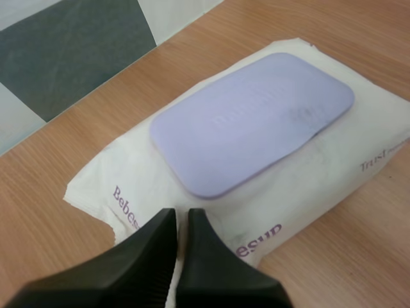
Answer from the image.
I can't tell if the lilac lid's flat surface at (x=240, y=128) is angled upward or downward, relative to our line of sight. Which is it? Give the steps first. Normal (right, down, forward): x=-0.16, y=-0.49, z=-0.86
Result: Up.
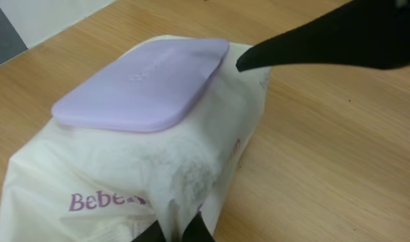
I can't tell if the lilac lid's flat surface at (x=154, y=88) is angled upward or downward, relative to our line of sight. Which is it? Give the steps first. Normal (right, down, forward): x=-0.02, y=-0.80, z=-0.61
Result: Up.
